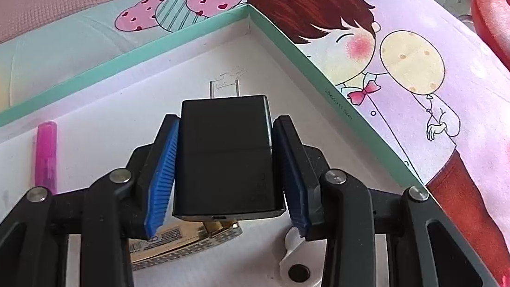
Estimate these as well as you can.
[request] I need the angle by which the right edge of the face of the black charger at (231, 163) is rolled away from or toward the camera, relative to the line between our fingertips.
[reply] 5 degrees toward
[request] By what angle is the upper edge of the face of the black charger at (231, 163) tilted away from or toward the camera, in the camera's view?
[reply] 17 degrees away
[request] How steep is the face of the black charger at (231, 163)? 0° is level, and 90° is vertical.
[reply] 8 degrees
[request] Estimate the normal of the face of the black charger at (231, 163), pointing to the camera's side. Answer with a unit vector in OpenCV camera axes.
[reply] x=0.01, y=-0.36, z=-0.93
